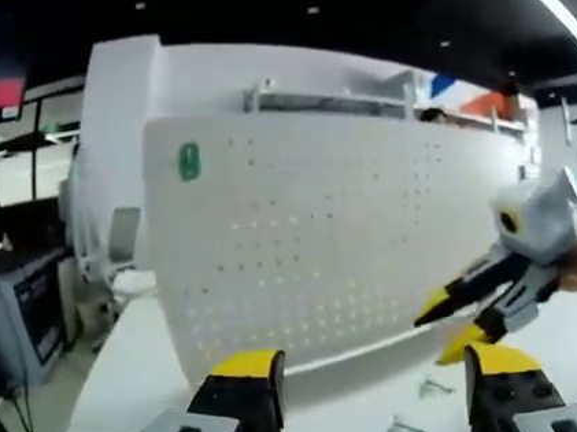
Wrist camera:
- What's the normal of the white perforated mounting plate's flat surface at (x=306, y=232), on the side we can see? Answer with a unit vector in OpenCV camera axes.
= [0.24, 0.08, -0.97]
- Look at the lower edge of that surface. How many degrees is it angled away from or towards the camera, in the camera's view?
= Away from the camera by 8°
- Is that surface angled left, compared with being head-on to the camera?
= No
